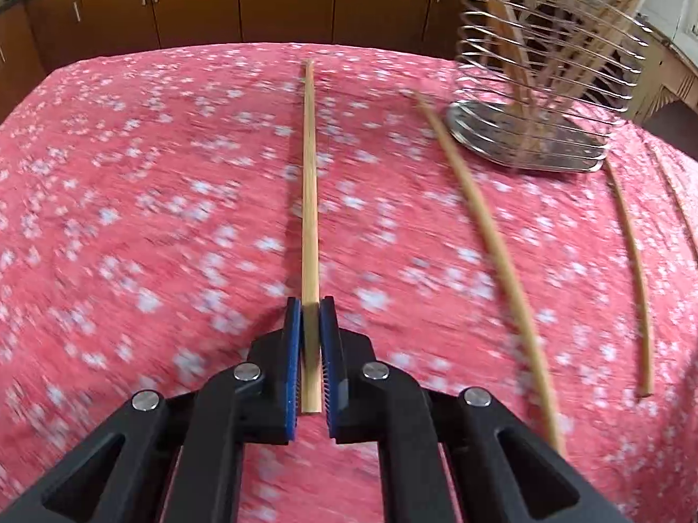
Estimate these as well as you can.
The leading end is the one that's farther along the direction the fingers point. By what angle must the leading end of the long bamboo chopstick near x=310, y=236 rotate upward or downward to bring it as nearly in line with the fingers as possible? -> turn it 37° downward
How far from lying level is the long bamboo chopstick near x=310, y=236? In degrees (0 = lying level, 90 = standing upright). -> 1°
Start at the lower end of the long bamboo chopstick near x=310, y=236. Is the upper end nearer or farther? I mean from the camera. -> farther
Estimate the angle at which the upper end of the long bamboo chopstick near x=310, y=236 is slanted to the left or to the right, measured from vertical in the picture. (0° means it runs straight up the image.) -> 0°
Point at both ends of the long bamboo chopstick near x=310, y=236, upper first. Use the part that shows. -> x=308, y=60 and x=311, y=412
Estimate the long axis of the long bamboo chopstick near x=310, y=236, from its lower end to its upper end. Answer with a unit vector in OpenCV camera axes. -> [-0.07, -0.86, 0.51]
